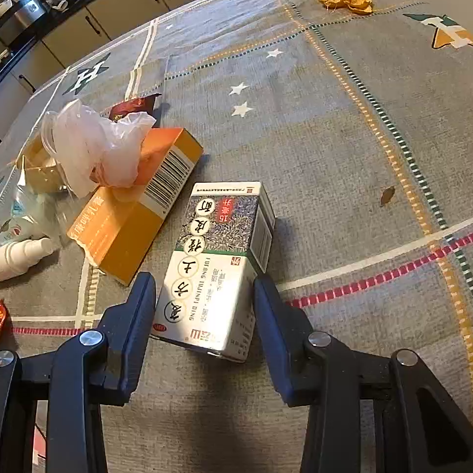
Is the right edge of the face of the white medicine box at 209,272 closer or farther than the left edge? Closer.
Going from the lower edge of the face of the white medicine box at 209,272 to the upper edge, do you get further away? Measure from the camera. Yes.
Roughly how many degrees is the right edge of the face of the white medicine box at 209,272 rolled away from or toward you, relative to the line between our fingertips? Toward by 22°.
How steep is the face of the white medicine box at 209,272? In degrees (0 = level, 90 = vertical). 4°.
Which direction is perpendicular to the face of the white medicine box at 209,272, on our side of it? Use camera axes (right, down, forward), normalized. (-0.27, -0.43, -0.86)
